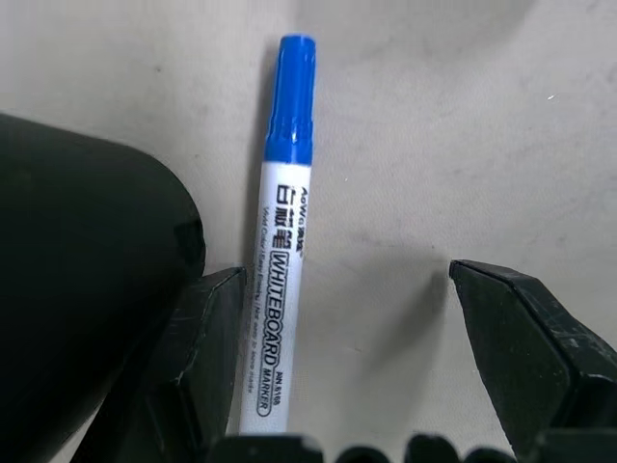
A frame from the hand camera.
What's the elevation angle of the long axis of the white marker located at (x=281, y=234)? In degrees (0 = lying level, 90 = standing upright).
3 deg.

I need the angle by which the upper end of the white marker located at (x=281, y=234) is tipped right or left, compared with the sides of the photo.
5 deg right.

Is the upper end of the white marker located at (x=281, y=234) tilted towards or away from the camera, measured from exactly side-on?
Towards.

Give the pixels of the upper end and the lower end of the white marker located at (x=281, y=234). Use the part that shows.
(x=299, y=35) and (x=262, y=434)

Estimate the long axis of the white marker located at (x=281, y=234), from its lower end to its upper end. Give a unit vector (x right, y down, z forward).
(0.10, -0.99, -0.14)

